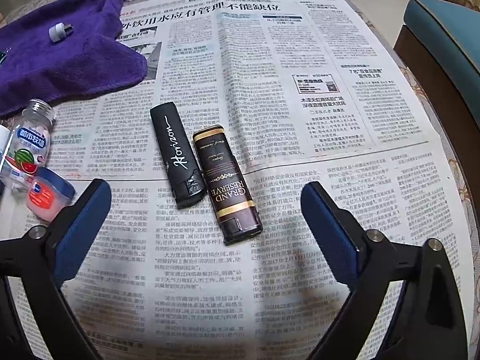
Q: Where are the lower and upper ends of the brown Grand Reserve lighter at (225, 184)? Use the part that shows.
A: (245, 240) and (206, 128)
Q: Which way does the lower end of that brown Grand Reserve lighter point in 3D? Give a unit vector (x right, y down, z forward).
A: x=0.33, y=0.88, z=-0.34
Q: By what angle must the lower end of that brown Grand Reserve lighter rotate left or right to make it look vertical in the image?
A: turn it left by 19 degrees
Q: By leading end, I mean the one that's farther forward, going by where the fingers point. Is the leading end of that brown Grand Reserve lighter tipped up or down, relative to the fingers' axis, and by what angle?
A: up by 37 degrees
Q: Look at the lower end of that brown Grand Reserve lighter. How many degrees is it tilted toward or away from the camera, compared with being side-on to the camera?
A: toward by 21 degrees
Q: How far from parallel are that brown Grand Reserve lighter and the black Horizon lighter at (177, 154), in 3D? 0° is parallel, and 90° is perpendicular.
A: 3 degrees
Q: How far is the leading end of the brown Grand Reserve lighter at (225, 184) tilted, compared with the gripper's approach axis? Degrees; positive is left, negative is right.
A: 19
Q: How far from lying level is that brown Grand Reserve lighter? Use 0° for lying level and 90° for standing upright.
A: 1 degree
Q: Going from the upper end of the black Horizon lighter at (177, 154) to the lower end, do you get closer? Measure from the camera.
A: yes
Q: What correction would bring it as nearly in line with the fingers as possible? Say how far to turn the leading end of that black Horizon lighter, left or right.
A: turn it right by 22 degrees
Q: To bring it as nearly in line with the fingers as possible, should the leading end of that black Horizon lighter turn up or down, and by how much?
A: turn it down by 36 degrees
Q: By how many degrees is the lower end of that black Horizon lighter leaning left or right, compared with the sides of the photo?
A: right by 17 degrees
